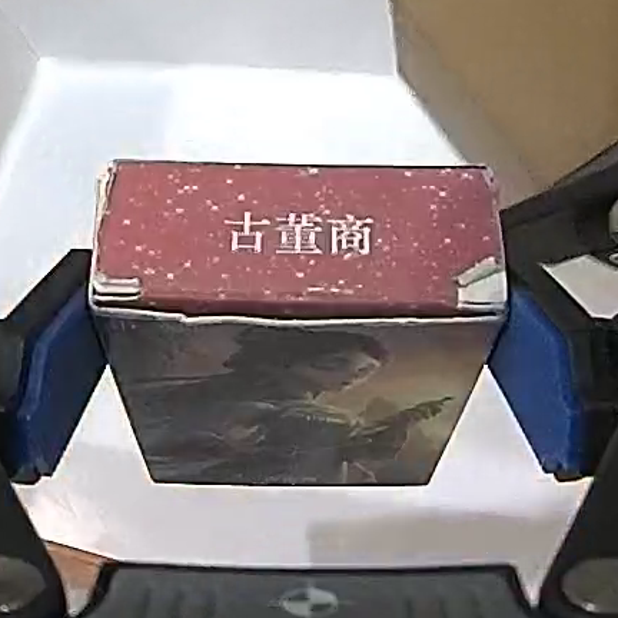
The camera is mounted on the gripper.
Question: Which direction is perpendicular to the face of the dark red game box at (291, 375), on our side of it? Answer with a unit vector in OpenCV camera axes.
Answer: [-0.01, 0.86, -0.51]

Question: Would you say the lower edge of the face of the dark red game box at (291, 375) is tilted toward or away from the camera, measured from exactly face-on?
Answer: Away from the camera

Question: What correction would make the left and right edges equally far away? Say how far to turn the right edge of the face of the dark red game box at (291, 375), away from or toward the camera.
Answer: Turn it 3 deg away from the camera

